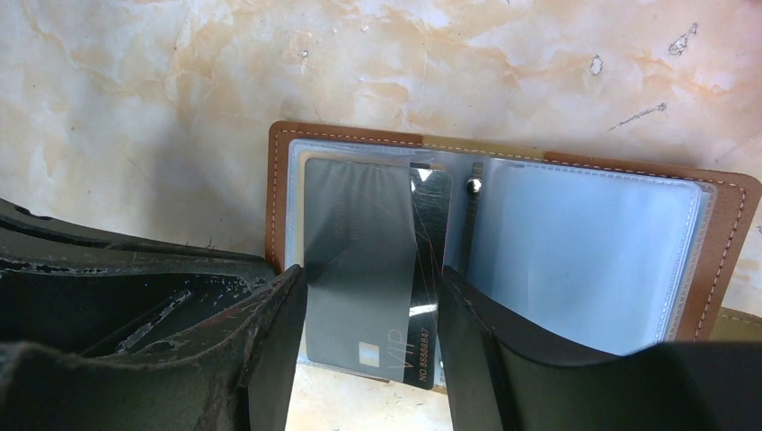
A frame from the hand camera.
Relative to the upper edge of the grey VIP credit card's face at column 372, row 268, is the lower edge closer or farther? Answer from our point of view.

farther

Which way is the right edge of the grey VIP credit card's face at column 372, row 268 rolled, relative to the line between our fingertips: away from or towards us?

towards

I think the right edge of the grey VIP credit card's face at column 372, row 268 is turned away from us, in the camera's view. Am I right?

no

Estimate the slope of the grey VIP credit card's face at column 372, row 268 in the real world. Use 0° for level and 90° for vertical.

2°

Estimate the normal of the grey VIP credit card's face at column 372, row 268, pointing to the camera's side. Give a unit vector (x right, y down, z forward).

[-0.24, 0.21, -0.95]

